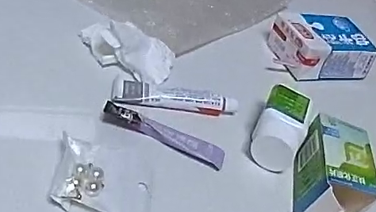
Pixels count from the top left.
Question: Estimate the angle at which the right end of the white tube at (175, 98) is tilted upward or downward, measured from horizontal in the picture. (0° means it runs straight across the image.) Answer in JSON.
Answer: {"direction": "down", "degrees": 8}

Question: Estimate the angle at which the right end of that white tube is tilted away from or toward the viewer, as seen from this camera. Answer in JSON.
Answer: {"direction": "away", "degrees": 4}

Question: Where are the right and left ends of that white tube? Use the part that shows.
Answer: (238, 108) and (112, 90)

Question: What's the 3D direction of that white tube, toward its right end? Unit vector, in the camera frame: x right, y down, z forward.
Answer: x=0.99, y=0.13, z=0.09

